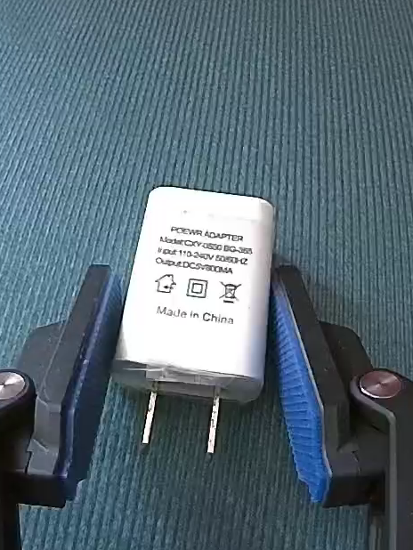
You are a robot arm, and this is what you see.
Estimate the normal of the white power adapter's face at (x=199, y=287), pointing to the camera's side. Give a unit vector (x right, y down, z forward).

(0.02, -0.39, -0.92)

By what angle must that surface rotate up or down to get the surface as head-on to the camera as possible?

turn it 21 degrees down

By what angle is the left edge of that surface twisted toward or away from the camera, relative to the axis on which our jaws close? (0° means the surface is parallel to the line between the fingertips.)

0 degrees

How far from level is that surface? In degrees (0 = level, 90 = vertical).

2 degrees

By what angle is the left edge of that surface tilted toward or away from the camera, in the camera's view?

1 degree toward the camera

